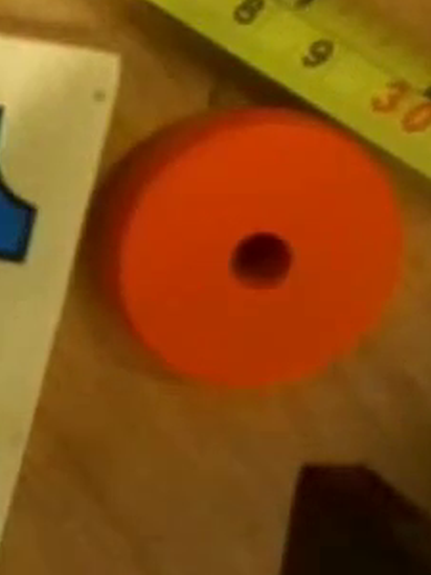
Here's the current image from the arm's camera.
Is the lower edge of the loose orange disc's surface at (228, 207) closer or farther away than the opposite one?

Farther away

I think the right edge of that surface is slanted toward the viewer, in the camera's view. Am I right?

No

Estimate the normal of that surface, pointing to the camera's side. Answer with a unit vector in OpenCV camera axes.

x=0.26, y=0.33, z=-0.91

